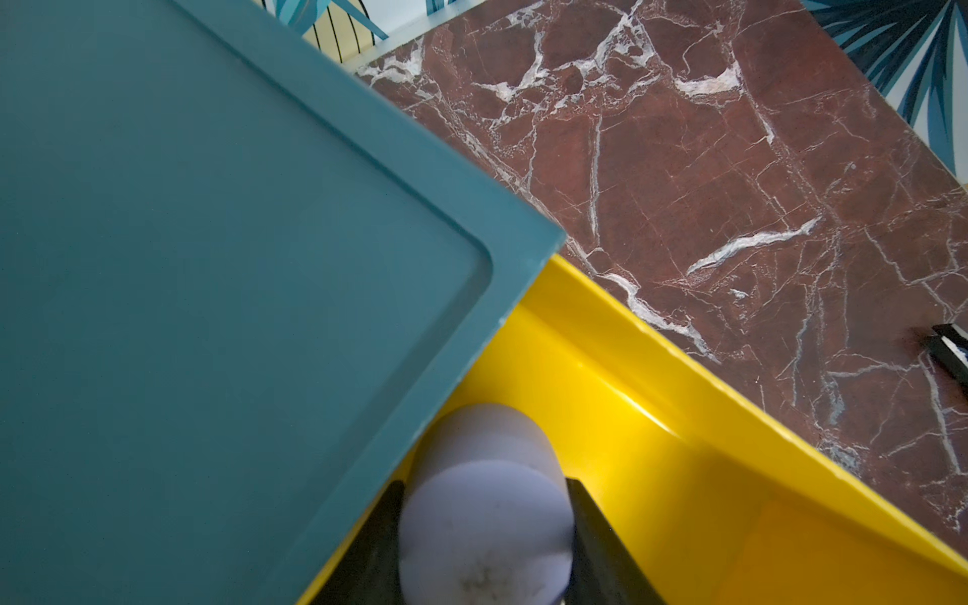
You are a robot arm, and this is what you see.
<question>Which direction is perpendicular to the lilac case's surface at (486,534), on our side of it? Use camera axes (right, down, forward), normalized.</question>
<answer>x=0.04, y=0.01, z=-1.00</answer>
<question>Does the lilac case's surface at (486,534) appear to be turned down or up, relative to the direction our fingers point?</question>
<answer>up</answer>
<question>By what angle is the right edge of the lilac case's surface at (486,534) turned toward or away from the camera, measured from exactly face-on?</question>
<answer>away by 3 deg</answer>
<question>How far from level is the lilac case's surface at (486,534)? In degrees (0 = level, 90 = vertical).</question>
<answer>12 deg</answer>
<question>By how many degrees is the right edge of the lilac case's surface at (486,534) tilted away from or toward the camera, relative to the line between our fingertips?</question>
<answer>away by 2 deg</answer>
